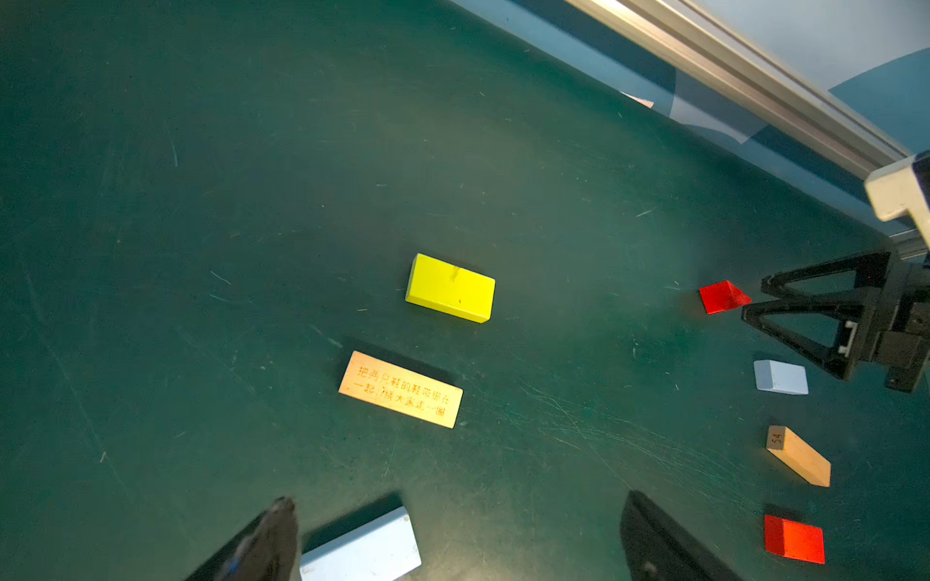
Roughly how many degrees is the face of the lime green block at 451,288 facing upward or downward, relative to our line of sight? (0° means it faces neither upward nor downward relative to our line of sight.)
12° up

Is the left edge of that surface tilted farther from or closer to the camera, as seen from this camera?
Closer

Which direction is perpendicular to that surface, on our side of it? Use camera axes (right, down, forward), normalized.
(0.31, -0.20, -0.93)

